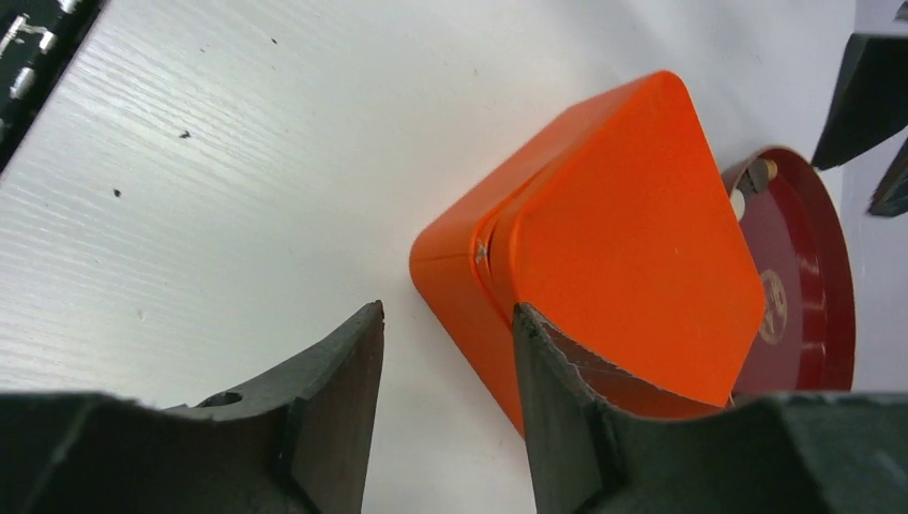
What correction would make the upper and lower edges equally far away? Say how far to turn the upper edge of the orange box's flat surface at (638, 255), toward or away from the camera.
turn it toward the camera by 7°
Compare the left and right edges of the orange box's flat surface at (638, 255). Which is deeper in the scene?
right
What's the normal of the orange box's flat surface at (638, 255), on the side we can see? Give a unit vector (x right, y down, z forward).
x=0.56, y=-0.07, z=-0.82
